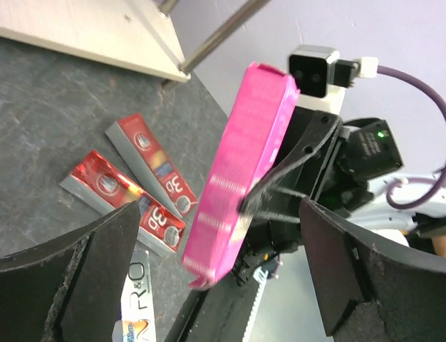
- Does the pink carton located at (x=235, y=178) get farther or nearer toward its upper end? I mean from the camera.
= nearer
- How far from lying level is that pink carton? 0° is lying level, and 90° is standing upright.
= 43 degrees
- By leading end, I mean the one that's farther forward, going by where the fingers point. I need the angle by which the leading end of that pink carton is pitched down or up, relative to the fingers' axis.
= up by 48 degrees
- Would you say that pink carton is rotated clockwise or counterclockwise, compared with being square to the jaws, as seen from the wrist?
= clockwise
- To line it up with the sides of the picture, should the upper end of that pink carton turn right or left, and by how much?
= turn it left by 21 degrees
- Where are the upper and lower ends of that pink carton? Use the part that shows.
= (x=276, y=68) and (x=193, y=288)
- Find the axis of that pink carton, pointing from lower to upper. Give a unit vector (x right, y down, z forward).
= [0.34, -0.93, -0.14]
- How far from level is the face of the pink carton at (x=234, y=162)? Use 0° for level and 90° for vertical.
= 68 degrees
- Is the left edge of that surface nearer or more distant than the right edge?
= more distant
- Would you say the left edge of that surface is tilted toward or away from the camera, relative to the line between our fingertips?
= away from the camera
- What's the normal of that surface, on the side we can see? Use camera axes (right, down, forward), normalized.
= [-0.27, 0.05, -0.96]
